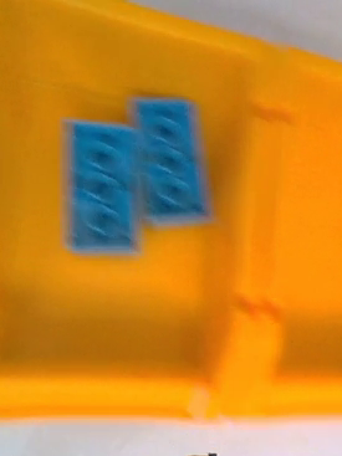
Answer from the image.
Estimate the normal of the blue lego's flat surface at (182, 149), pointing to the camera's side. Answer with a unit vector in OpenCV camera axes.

[-0.06, -0.12, -0.99]

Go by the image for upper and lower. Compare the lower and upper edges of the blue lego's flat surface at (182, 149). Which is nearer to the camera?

lower

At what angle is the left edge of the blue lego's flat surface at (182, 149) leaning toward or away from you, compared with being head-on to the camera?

2 deg away

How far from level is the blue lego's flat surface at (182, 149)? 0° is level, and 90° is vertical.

11 deg

